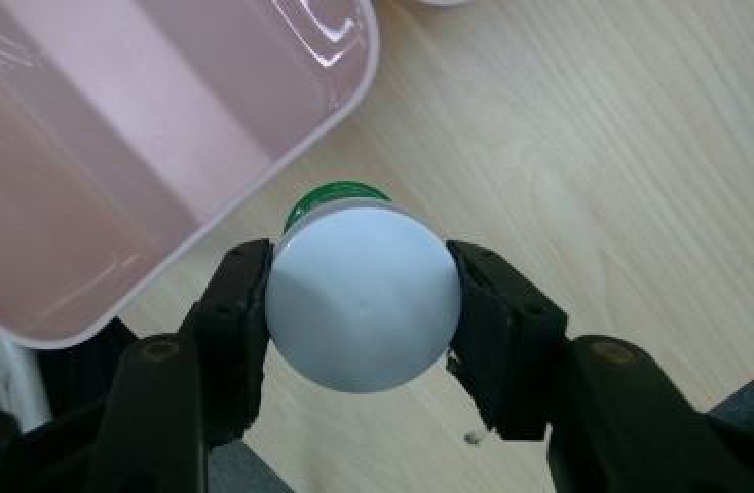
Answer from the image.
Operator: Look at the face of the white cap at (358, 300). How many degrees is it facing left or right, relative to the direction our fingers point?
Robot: 1° right
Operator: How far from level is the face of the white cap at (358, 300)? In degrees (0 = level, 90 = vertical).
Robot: 1°
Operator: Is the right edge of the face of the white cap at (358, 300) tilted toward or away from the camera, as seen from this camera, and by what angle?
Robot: 7° away
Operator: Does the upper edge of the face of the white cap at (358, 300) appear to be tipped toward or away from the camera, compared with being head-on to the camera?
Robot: toward
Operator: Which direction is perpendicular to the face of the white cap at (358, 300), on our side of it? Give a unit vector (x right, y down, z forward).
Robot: [0.15, 0.18, -0.97]
